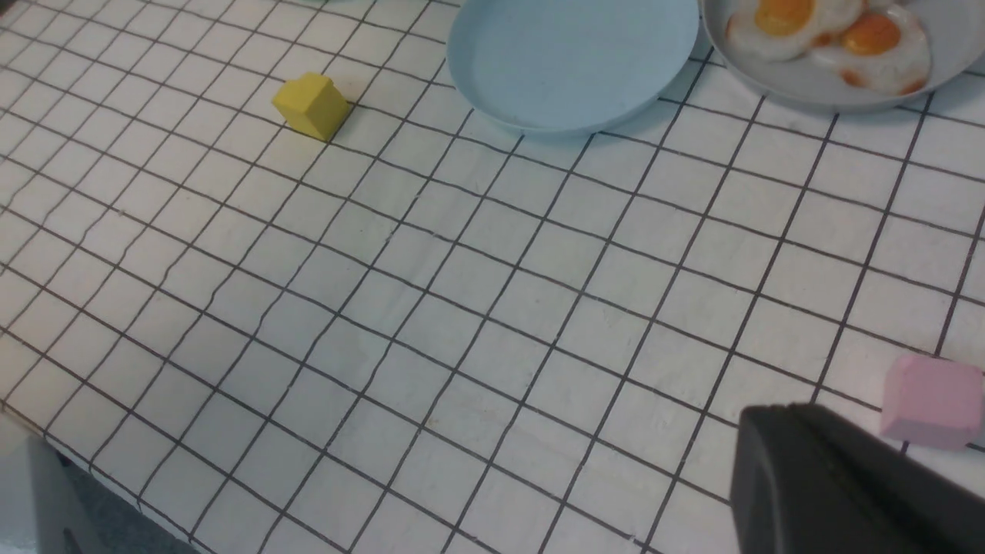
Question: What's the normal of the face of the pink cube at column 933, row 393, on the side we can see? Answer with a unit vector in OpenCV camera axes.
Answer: (-0.33, -0.45, -0.83)

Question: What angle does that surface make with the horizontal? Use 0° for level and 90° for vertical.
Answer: 4°

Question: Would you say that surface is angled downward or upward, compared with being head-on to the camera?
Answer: up

